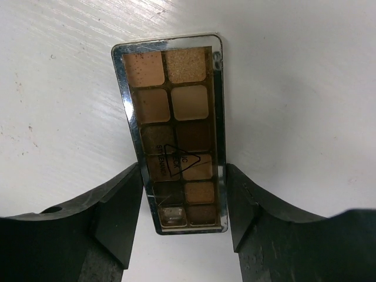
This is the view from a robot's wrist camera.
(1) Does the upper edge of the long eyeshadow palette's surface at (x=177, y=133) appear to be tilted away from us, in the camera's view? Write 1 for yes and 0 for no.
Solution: 0
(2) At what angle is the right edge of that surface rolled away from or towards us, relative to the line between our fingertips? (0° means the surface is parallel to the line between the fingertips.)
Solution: 1° towards
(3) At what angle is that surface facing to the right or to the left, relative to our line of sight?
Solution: 5° left
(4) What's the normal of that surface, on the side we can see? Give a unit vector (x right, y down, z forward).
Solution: [-0.04, 0.46, -0.89]
